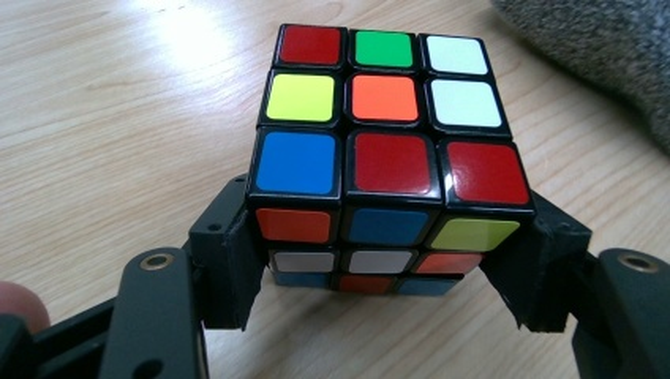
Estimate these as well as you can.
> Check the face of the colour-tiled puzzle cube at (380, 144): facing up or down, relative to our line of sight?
up
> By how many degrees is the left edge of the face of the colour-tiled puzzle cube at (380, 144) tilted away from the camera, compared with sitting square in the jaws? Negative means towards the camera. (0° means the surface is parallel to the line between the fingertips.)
-2
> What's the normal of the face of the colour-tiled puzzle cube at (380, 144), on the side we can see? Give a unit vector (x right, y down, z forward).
[0.04, -0.52, -0.85]
